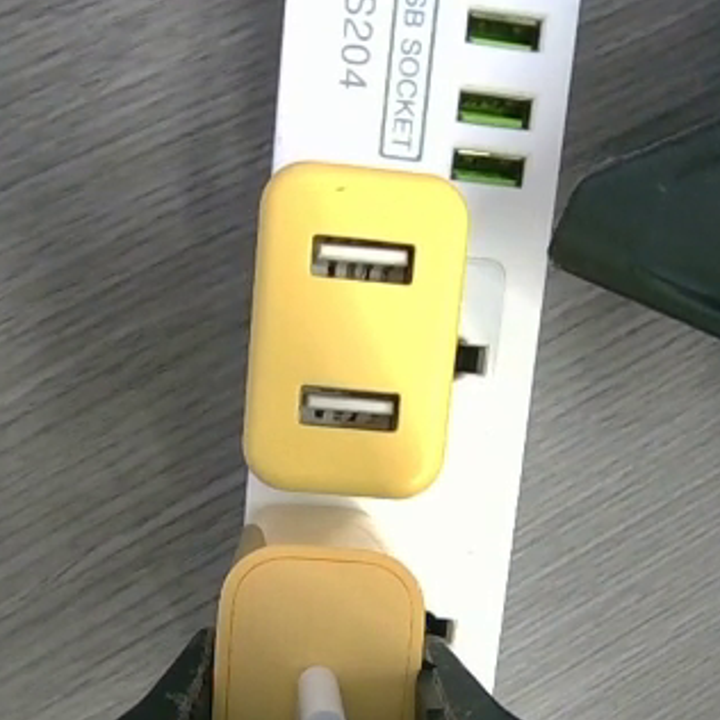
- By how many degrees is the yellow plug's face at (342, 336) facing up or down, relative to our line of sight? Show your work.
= Normal (right, down, forward): (0.08, 0.03, -1.00)
Result: 0 degrees
